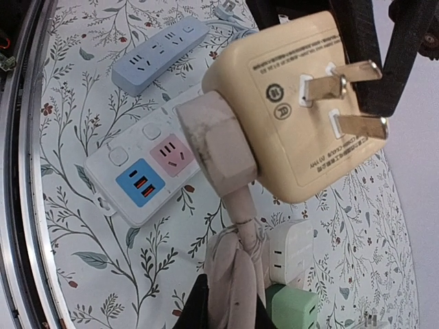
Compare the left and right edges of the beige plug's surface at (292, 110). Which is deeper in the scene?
the right edge
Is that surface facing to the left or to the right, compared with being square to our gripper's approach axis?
to the right
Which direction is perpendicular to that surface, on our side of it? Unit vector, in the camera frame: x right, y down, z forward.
(0.15, 0.24, -0.96)
